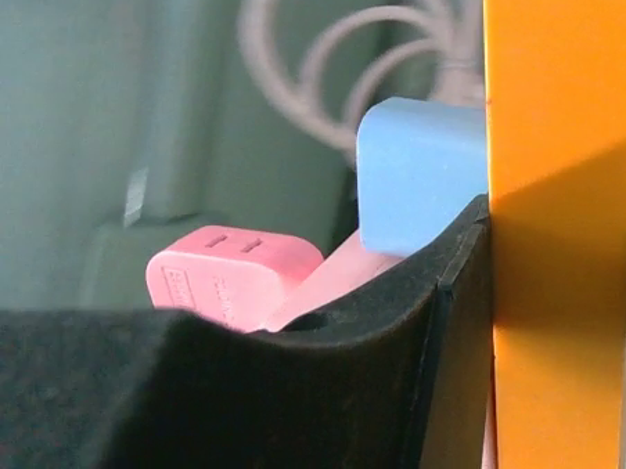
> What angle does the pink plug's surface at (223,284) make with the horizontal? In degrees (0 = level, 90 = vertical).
34°.
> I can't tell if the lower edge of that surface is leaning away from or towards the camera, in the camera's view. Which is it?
Away from the camera.
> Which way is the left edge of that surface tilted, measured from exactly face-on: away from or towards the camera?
Away from the camera.
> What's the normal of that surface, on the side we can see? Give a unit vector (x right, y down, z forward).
[-0.59, 0.40, -0.69]
